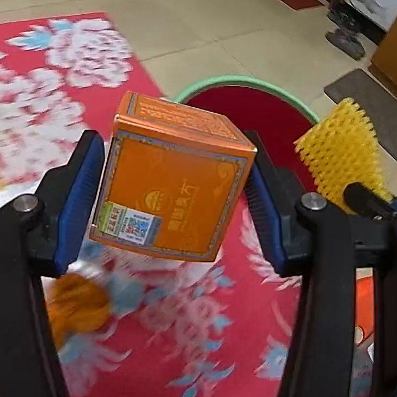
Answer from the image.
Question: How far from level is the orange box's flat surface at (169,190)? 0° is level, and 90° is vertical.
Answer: 55°

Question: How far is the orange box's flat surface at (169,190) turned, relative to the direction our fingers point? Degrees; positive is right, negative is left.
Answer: 1

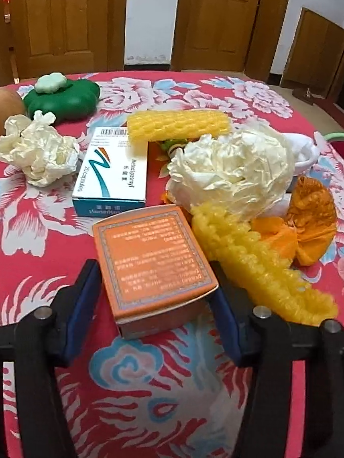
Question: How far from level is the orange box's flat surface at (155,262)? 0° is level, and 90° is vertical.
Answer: 5°

